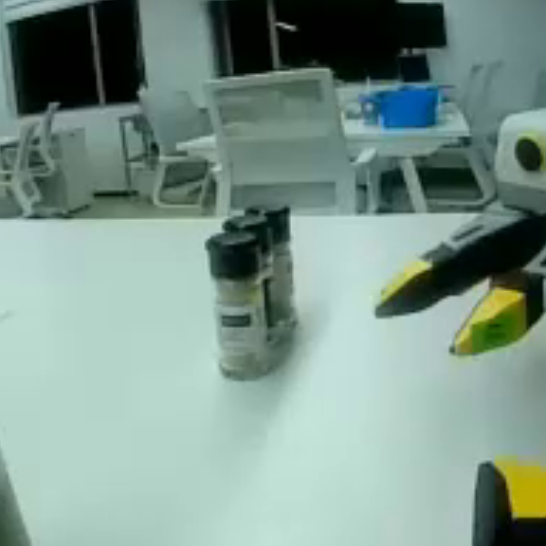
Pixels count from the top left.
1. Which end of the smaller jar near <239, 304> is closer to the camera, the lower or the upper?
upper
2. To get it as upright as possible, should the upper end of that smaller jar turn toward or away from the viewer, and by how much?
turn it 4° toward the viewer
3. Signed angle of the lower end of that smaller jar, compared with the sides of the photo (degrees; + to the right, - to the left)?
6
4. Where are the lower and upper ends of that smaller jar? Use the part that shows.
<247, 378> and <231, 231>
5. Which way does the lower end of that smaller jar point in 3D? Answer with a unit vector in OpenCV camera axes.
x=0.10, y=0.97, z=0.23
